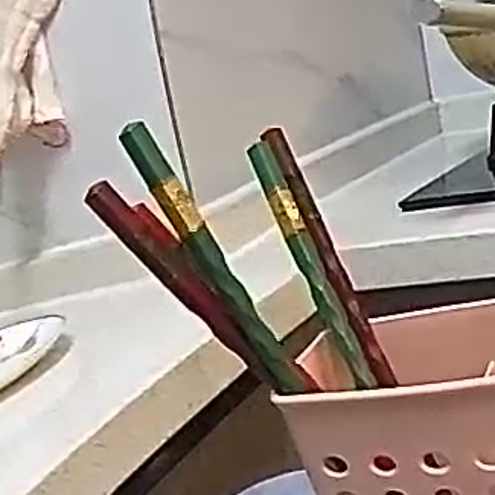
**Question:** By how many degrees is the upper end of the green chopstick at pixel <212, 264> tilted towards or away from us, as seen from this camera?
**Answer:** towards by 11°

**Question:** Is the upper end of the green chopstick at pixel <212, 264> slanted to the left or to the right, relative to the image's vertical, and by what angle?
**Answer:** left by 32°

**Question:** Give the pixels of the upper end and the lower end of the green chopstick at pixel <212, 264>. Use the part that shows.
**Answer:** <128, 124> and <302, 403>

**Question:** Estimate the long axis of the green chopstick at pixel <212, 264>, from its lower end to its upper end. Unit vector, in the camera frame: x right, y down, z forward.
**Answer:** [-0.53, -0.83, -0.19]

